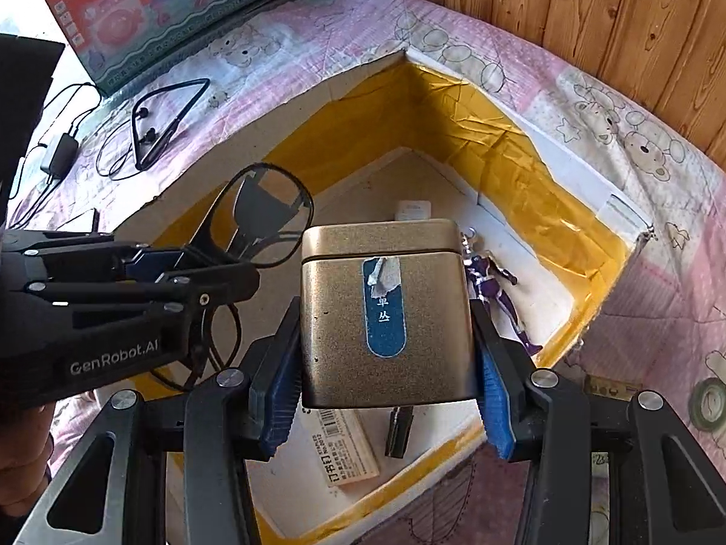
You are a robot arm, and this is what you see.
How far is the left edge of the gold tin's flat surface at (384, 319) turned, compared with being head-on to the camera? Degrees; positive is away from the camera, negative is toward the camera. 4
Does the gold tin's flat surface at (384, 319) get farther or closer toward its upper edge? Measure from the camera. farther
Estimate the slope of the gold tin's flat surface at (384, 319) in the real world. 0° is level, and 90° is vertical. 8 degrees
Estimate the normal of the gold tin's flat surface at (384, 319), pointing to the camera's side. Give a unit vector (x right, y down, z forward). (-0.13, -0.27, -0.95)
